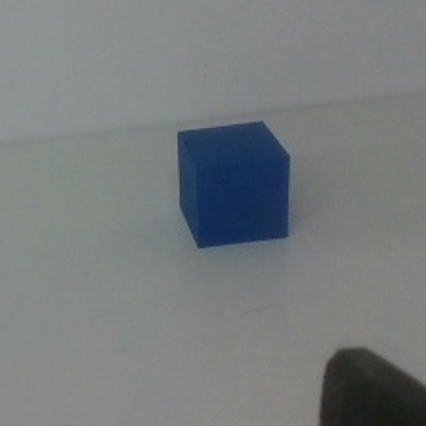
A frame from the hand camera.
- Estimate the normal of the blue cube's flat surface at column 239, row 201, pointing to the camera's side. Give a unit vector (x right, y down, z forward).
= x=0.17, y=0.53, z=-0.83
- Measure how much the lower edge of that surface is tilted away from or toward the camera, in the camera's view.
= away by 32 degrees
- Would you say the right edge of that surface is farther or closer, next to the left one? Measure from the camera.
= farther
